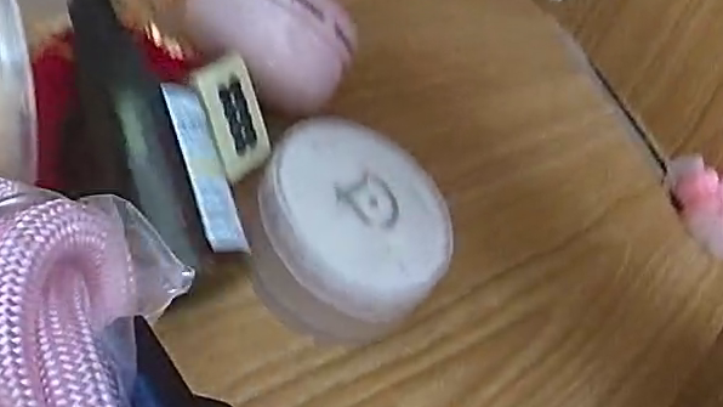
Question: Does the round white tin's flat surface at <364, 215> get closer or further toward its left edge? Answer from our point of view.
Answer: Closer

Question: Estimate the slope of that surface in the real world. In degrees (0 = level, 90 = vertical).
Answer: 2 degrees

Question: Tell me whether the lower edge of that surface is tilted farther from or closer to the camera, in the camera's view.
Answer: Closer to the camera

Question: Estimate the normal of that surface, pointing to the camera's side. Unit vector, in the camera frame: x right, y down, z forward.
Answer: [0.50, -0.61, -0.62]

